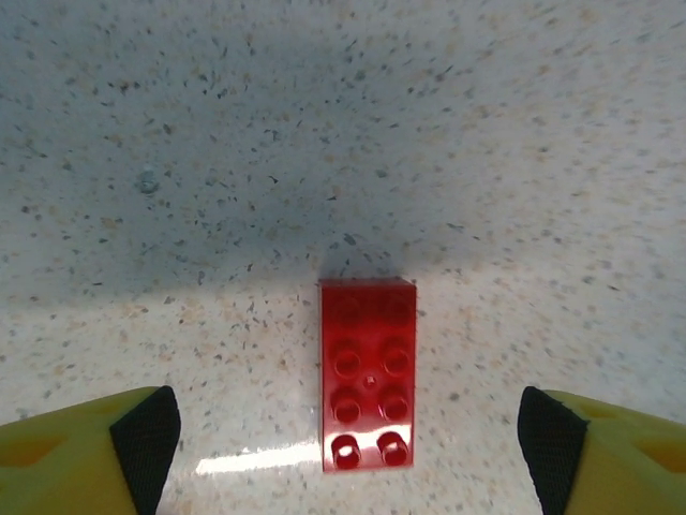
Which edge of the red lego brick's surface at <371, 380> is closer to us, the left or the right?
Left.

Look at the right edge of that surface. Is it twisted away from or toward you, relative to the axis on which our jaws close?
Away.

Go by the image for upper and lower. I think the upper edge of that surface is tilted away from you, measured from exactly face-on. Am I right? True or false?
False.

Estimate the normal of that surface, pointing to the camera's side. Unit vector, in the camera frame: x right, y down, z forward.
x=0.15, y=0.08, z=-0.99

